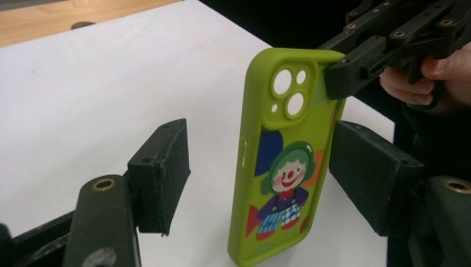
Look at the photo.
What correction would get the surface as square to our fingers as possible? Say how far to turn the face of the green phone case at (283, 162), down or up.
Turn it 10 deg up.
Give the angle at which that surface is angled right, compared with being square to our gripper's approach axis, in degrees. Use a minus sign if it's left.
31
